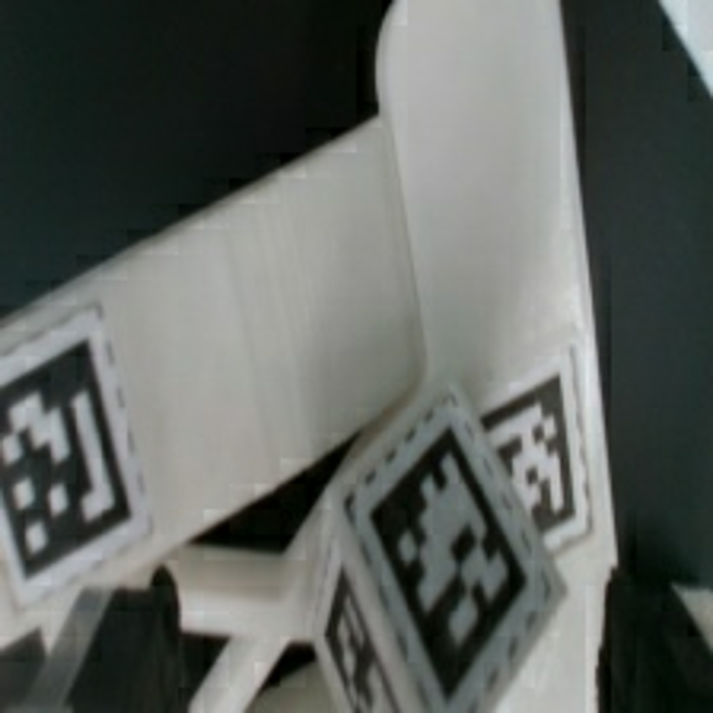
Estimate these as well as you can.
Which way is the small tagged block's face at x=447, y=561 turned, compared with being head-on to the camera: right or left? right
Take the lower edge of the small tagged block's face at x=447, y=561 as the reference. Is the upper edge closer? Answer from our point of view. no
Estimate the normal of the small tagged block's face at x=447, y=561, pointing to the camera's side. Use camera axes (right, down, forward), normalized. (0.15, -0.56, -0.82)
